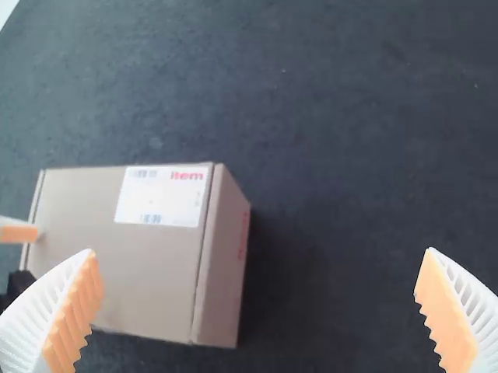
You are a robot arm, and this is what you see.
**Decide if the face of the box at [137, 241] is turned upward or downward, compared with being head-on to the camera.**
Up

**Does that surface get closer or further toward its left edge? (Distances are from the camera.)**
Further

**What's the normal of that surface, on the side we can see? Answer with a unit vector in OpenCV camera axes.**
[-0.24, -0.37, -0.90]

